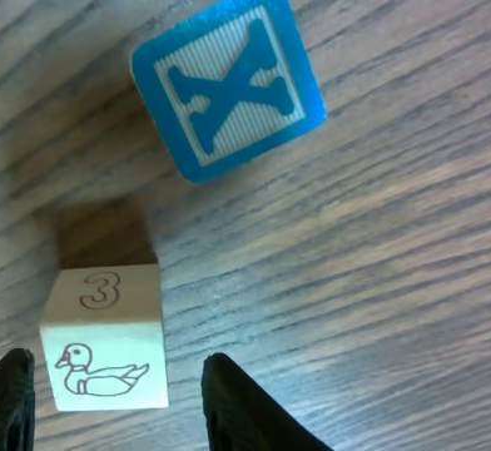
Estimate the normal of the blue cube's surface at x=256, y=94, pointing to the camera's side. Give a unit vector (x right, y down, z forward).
x=0.19, y=0.38, z=-0.90

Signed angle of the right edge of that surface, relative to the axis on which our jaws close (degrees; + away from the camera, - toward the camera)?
-3

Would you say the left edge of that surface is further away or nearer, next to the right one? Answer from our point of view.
nearer

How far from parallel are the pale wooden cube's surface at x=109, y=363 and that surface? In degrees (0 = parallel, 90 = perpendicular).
2°

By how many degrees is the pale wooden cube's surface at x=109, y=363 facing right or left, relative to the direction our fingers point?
2° left

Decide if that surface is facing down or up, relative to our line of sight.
down

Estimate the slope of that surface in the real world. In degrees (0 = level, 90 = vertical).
1°

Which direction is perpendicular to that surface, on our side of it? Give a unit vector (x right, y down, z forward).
x=0.22, y=0.36, z=-0.91

